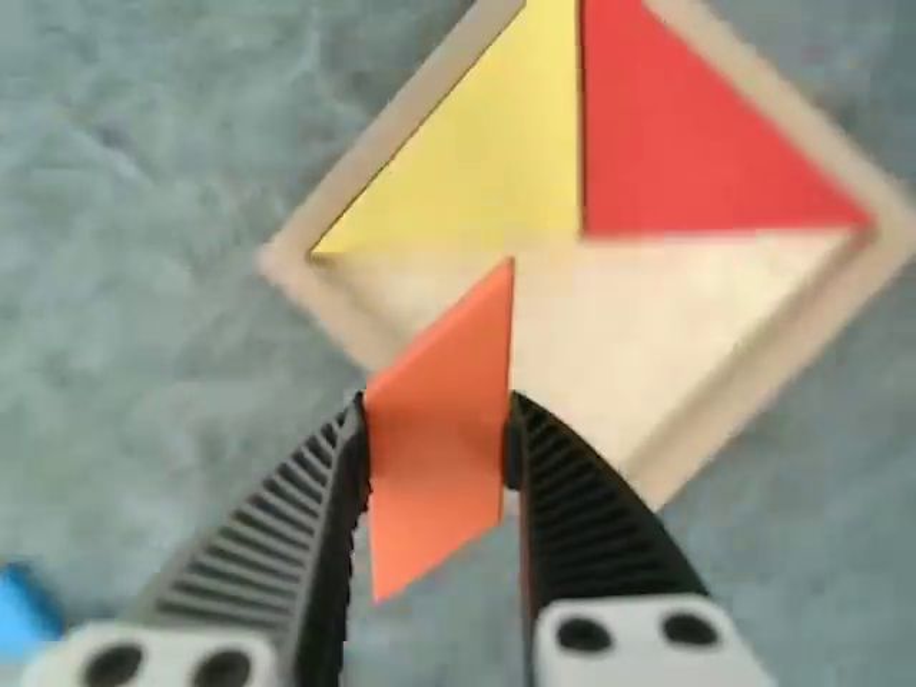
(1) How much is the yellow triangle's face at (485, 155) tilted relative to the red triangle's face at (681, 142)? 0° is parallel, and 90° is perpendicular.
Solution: 1°
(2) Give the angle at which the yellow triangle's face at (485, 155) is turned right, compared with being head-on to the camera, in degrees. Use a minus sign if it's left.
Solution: 0
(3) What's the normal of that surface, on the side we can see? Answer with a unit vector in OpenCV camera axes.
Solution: (-0.04, 0.14, -0.99)
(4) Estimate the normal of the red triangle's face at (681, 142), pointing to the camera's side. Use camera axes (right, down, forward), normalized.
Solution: (-0.05, 0.12, -0.99)
